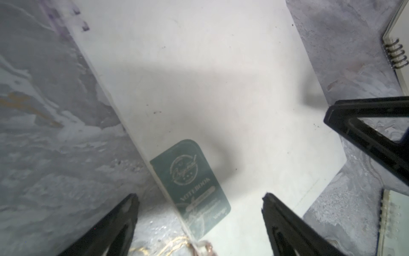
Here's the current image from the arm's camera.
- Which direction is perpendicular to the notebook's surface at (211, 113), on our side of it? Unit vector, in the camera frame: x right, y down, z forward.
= x=0.36, y=0.03, z=-0.93
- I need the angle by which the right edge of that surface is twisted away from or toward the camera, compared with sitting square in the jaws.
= Away from the camera by 20°.
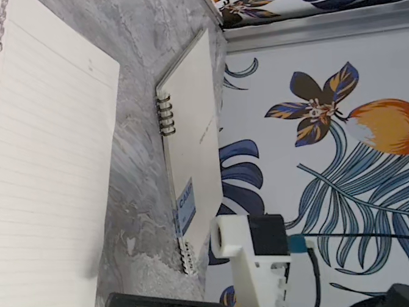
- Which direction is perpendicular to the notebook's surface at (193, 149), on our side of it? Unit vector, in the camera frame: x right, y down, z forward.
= x=0.96, y=0.03, z=-0.26
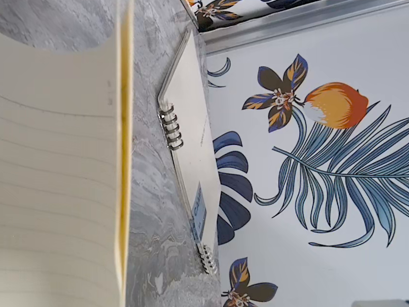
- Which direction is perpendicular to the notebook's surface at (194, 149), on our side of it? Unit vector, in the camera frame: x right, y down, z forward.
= x=0.97, y=-0.09, z=-0.21
